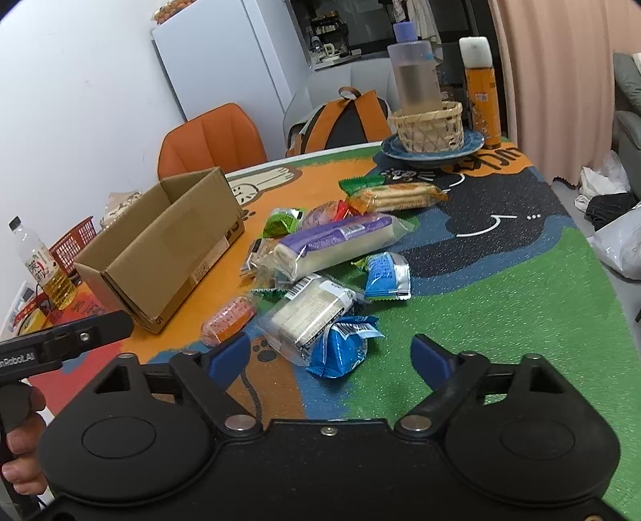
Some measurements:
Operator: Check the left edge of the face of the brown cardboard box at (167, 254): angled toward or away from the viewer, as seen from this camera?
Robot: toward
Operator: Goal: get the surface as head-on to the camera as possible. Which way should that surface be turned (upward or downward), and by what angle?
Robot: turn it 2° down
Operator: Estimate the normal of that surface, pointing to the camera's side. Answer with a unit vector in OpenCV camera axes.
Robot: (0.84, -0.01, -0.54)
